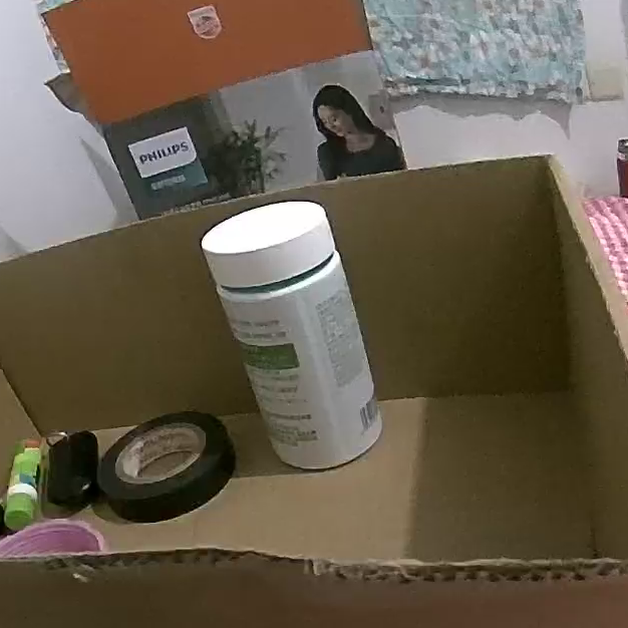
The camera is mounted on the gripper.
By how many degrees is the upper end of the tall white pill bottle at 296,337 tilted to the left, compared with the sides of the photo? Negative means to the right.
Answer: 13
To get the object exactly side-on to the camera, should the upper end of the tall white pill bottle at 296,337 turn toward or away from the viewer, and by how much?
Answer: Turn it 26° away from the viewer.
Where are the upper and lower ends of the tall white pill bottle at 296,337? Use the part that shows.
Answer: 264,205 and 324,471
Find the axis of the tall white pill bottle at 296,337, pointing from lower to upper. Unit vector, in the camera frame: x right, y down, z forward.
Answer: (-0.18, -0.90, -0.40)
